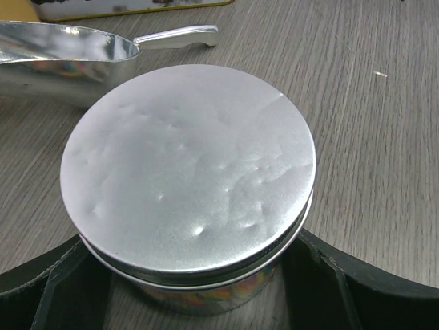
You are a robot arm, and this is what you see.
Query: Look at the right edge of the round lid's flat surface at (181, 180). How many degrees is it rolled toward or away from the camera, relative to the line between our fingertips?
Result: toward by 4 degrees
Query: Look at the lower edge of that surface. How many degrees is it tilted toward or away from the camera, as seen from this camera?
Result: toward by 32 degrees
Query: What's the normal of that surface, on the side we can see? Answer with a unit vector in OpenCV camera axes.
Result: x=-0.02, y=-0.57, z=-0.82
